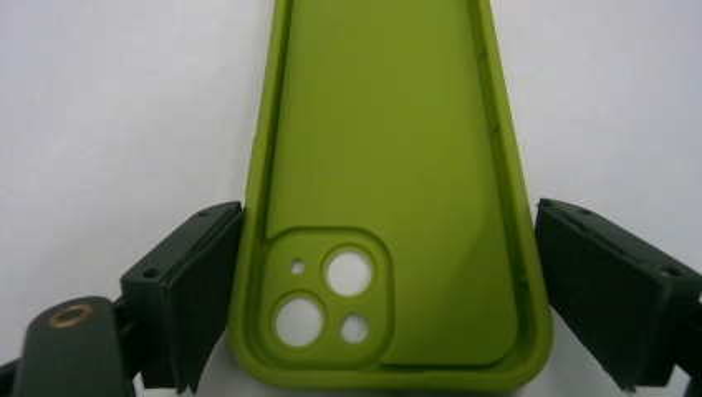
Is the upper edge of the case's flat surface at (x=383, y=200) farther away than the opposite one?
yep
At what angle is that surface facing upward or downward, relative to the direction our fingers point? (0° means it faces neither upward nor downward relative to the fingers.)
40° up
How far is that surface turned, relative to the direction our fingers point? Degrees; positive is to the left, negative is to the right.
0
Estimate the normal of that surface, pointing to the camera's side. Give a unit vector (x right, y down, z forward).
[0.00, -0.39, -0.92]
